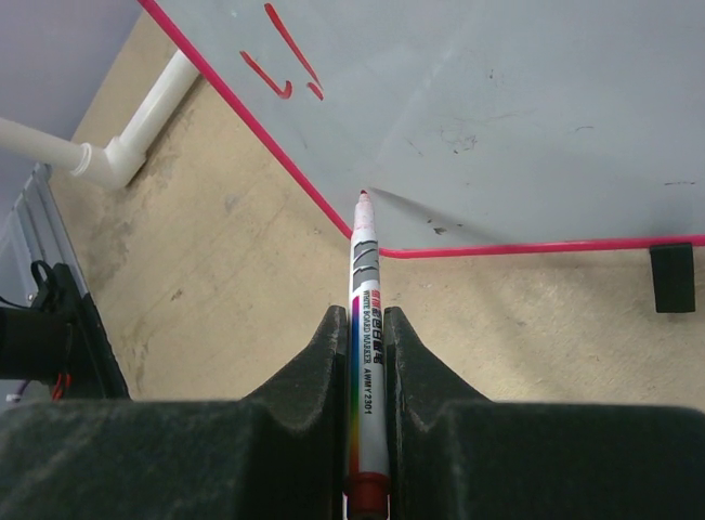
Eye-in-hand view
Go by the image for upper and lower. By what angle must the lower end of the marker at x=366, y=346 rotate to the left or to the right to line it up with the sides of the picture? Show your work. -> Ends: lower x=370, y=519; upper x=362, y=191
Result: Turn it left by 1 degree
